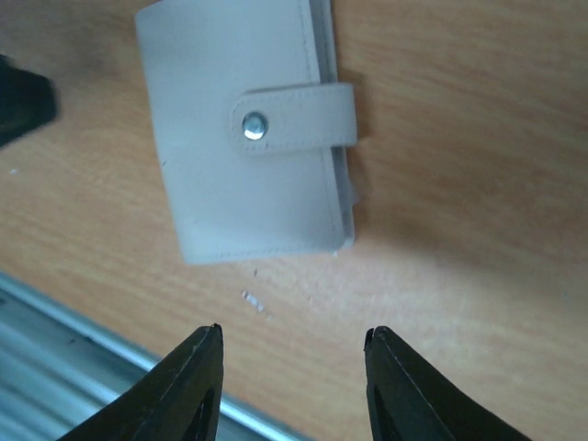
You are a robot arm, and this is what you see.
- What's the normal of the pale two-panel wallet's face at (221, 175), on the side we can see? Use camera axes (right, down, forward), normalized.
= (-0.23, 0.24, -0.95)
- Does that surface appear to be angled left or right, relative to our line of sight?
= left
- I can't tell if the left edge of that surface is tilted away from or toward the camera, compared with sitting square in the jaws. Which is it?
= away from the camera
